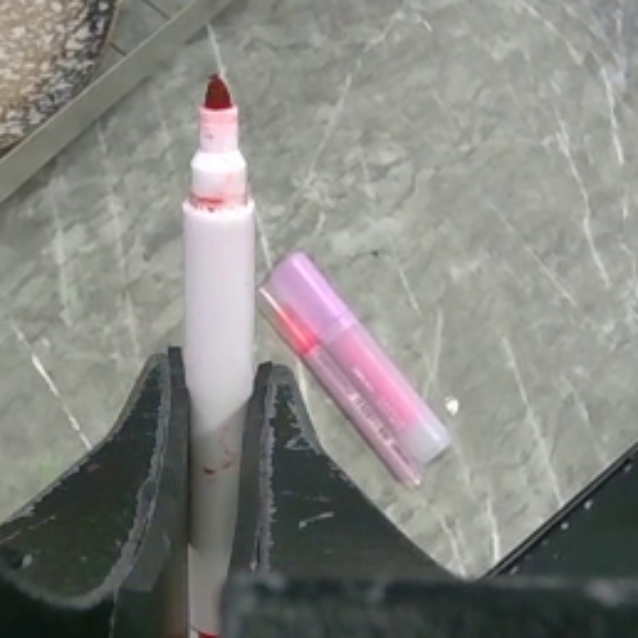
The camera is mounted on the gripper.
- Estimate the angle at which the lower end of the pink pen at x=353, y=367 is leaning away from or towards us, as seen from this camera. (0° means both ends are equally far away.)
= towards us by 2 degrees
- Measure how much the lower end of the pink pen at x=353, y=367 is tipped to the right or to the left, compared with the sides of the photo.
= to the right by 39 degrees
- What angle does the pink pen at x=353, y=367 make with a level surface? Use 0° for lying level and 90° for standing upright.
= 0 degrees
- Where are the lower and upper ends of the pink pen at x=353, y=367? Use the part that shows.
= x=437, y=469 and x=271, y=268
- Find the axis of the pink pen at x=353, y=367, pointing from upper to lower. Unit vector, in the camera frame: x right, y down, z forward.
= (0.63, 0.77, -0.09)
